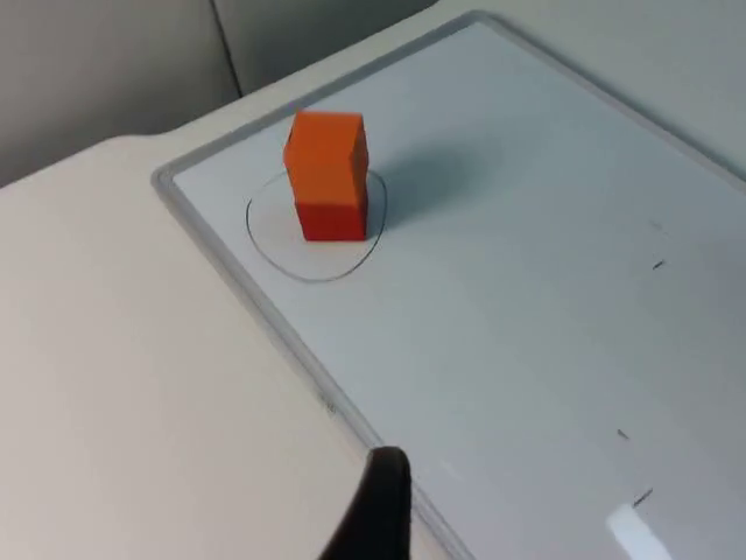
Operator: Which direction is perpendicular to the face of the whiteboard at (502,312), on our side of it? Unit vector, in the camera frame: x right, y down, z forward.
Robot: x=-0.09, y=-0.61, z=-0.79
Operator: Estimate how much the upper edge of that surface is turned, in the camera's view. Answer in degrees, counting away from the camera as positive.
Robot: 35
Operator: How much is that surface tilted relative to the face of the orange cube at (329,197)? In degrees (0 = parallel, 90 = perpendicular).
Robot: 86 degrees
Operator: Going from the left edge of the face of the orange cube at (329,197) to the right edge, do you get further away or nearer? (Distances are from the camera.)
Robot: nearer
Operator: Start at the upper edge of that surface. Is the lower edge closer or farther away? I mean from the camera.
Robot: farther away
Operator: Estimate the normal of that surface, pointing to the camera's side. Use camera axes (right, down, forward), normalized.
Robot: x=-0.09, y=0.84, z=-0.54
